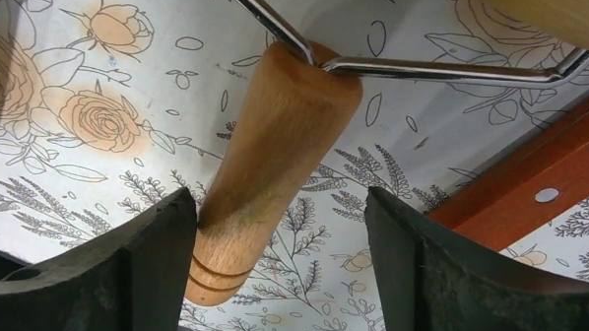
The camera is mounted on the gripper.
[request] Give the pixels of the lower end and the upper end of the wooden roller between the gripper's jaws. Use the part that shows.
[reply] column 197, row 304 and column 316, row 56
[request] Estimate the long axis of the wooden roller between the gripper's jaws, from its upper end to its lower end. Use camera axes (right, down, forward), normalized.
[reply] [-0.37, 0.69, 0.62]
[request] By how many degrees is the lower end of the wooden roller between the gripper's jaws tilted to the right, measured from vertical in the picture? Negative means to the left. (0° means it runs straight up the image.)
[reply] -26
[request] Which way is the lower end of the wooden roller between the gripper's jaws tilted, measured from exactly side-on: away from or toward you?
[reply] away
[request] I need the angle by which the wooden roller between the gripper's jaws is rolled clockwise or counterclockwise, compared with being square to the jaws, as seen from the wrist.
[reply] 22 deg CW
